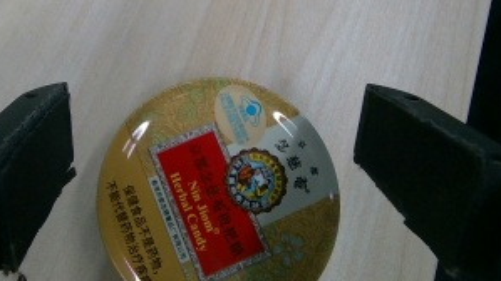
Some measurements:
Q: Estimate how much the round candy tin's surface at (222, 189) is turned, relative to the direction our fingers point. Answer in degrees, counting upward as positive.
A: 30
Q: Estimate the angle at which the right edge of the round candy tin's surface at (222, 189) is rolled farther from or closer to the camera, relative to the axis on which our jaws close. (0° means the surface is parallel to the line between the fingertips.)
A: 2 degrees farther.
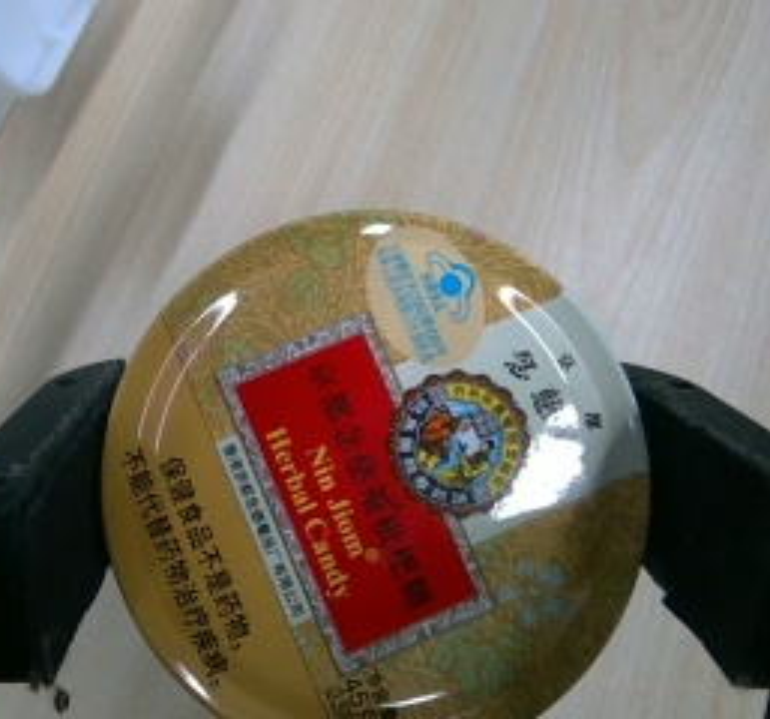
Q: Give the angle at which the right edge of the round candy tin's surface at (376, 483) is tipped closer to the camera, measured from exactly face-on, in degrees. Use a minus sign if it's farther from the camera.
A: -6
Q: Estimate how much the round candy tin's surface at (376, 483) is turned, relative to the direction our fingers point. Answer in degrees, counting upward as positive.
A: 23
